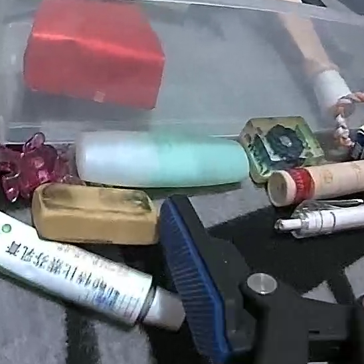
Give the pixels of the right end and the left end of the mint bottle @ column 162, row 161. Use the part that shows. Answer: column 248, row 163 and column 75, row 157
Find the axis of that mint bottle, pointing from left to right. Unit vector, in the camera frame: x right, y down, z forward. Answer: [0.88, 0.02, 0.48]
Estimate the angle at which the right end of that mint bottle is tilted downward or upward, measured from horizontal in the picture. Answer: downward by 2 degrees
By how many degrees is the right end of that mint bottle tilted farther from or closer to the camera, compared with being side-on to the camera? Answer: farther from the camera by 27 degrees
